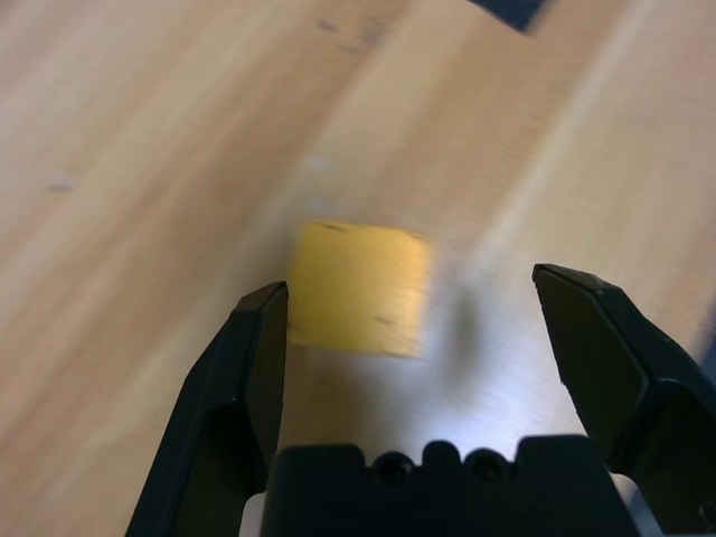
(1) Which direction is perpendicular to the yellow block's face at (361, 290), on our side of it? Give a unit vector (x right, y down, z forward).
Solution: x=0.00, y=-0.16, z=-0.99
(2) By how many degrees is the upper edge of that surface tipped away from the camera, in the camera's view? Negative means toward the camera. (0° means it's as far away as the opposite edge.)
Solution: 6
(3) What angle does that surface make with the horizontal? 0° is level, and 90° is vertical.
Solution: 3 degrees
